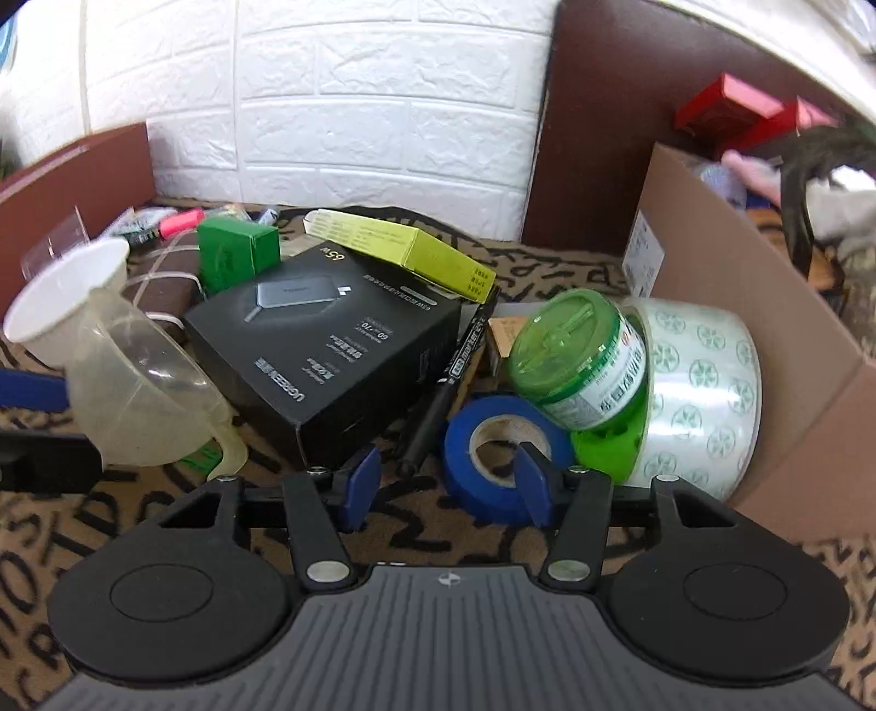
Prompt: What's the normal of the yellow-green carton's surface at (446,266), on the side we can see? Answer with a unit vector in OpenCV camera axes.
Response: (0.69, 0.09, -0.72)

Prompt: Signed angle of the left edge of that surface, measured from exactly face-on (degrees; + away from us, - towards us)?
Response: -45

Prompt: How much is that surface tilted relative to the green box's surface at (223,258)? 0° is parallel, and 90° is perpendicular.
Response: 74°

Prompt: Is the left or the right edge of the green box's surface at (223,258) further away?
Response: left

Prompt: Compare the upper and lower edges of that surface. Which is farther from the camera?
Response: lower

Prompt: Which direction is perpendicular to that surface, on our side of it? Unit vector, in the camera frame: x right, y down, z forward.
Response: (-0.47, 0.39, -0.79)

